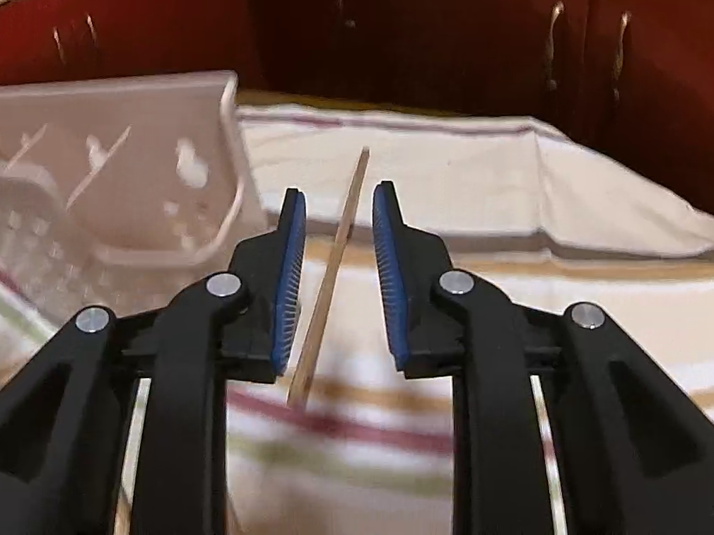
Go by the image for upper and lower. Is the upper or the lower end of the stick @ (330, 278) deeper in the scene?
Upper.
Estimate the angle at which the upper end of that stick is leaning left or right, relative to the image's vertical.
Right by 16 deg.
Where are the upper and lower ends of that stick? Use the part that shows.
(365, 147) and (293, 407)
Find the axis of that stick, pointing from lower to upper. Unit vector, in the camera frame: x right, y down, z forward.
(0.15, -0.72, 0.68)
